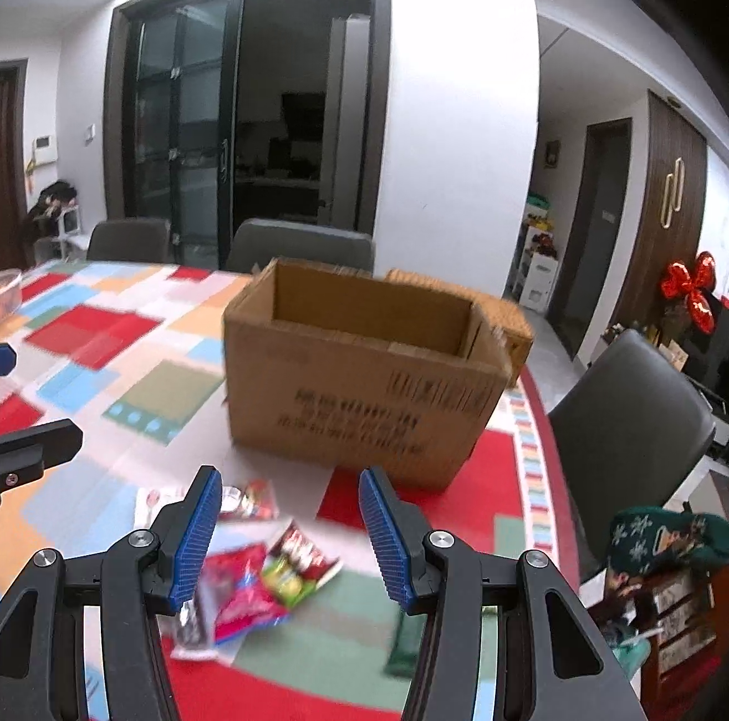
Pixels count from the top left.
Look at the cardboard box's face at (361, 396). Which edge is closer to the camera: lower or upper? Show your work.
Normal (right, down, forward): [-0.12, 0.55, -0.83]
Result: upper
